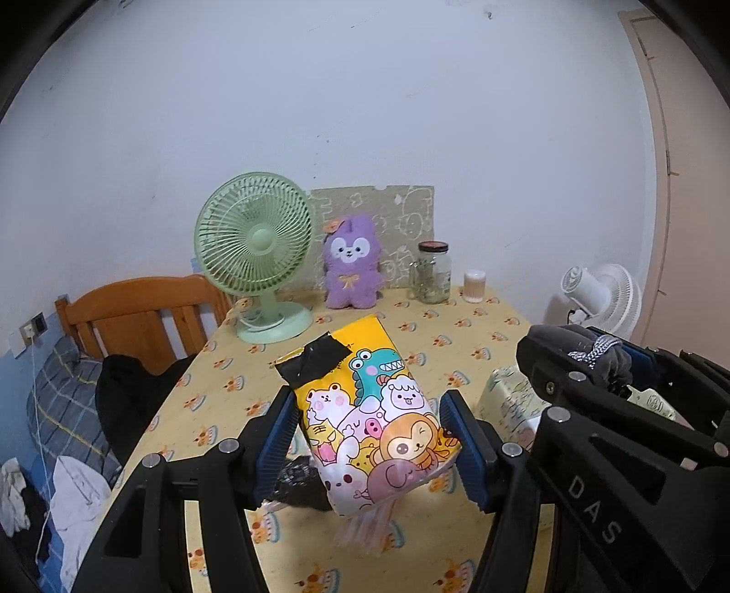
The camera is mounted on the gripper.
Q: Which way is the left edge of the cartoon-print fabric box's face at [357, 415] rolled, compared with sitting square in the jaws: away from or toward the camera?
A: away from the camera
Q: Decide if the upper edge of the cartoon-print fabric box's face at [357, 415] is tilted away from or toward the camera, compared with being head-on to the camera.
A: away from the camera
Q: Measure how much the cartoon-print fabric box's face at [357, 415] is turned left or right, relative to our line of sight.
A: left by 13°
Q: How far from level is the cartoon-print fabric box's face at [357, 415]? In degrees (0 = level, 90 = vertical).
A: 26°
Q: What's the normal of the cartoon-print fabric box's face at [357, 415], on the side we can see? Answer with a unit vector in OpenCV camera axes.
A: (-0.18, -0.67, -0.72)
